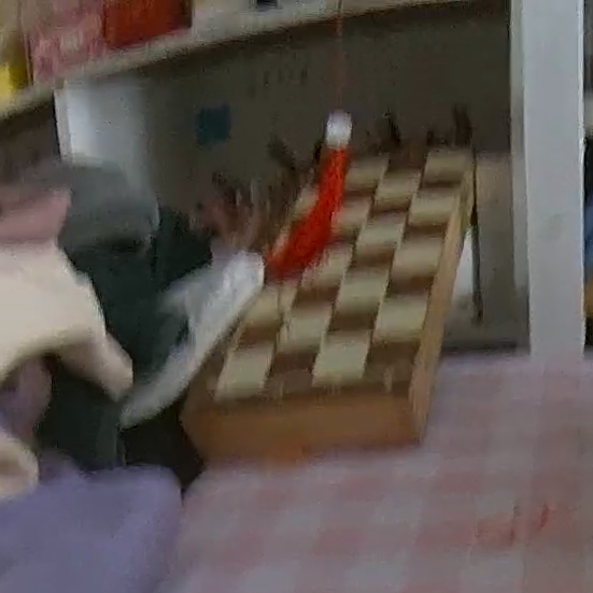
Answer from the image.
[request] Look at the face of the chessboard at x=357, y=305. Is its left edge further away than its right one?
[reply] yep
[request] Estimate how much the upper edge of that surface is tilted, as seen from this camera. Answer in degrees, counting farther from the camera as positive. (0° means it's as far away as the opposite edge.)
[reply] 51
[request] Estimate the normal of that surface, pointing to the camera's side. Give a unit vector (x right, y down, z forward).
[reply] (-0.29, -0.76, -0.59)
